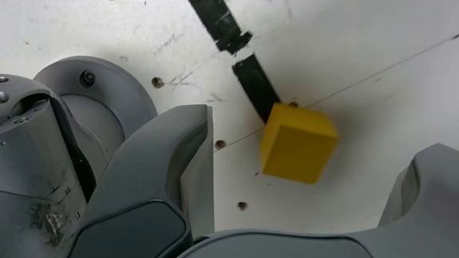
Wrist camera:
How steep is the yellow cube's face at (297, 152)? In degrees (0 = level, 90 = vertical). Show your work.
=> Normal (right, down, forward): [-0.07, 0.45, -0.89]
Up: [-0.03, 0.45, -0.89]
Result: 2 deg.
